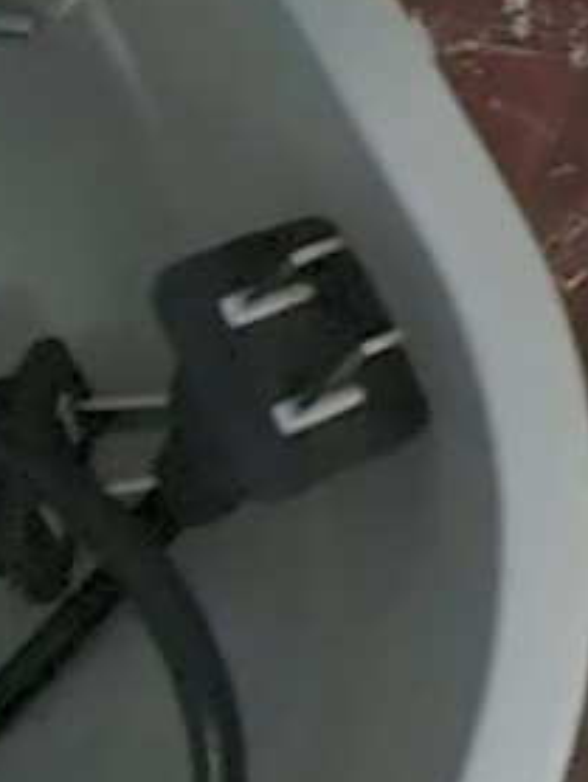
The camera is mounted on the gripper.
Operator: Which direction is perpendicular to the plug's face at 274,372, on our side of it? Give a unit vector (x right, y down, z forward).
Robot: (-0.10, -0.11, -0.99)
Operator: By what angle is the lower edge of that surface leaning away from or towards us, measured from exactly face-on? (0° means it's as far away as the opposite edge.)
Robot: 7 deg towards
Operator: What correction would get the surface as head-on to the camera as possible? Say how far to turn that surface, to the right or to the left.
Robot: turn it 6 deg right
